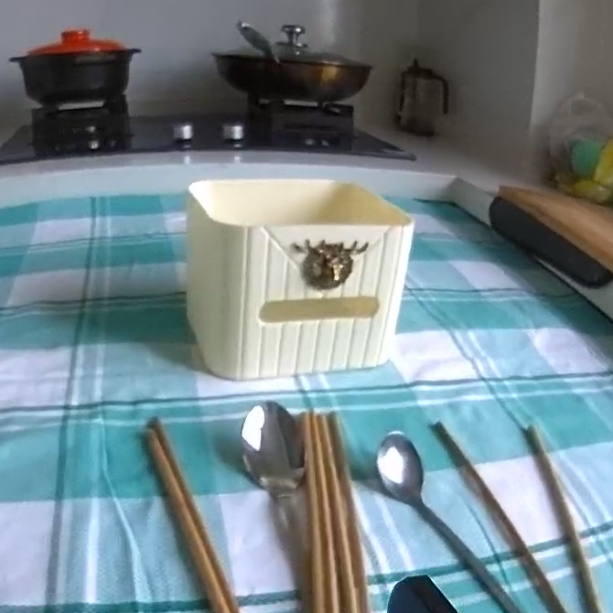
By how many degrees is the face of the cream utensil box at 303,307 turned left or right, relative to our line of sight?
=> Right by 23°
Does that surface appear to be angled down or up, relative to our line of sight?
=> Down
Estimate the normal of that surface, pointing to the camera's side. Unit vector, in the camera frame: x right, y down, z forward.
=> [0.35, 0.46, -0.82]
